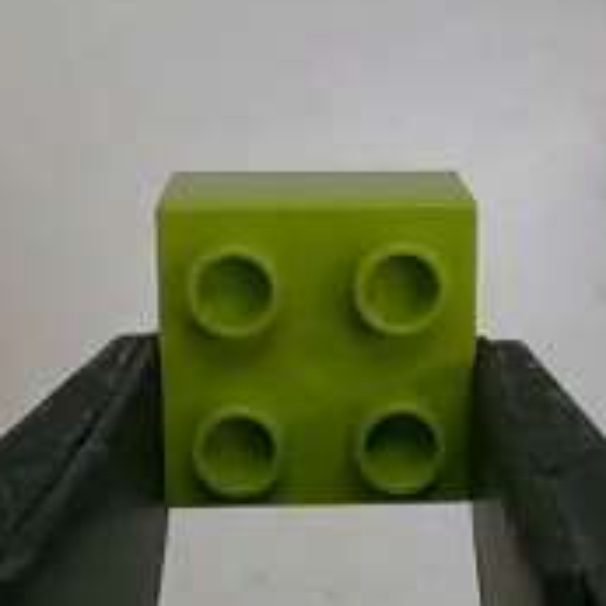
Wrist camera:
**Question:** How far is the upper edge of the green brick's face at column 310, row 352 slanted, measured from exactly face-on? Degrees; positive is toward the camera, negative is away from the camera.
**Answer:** 16

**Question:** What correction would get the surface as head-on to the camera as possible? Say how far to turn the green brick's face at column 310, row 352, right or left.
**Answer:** Turn it 2° left.

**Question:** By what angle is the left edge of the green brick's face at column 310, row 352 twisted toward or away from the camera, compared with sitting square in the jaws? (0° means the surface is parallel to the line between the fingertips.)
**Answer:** 5° toward.

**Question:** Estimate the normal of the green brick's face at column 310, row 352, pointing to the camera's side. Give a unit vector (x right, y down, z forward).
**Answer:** (0.03, 0.24, -0.97)

